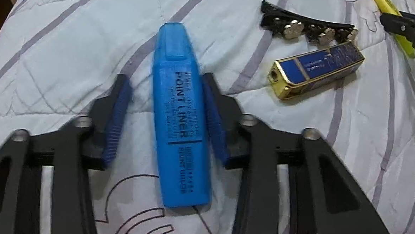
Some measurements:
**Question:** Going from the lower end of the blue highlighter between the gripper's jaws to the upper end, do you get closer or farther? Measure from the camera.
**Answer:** farther

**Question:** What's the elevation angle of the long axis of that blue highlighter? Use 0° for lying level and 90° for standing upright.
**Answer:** 1 degree

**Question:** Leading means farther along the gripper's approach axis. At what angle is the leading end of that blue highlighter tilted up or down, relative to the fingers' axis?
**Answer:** 32 degrees up

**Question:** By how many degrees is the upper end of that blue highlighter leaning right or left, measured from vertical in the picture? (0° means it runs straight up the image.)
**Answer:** 6 degrees left

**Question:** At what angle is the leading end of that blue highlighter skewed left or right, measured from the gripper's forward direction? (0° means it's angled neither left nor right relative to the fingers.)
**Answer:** 4 degrees left

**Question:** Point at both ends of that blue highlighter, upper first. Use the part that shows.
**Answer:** 169,23 and 188,206

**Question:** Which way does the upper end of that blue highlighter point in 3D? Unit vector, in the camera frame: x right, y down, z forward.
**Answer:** (-0.16, -0.94, 0.29)

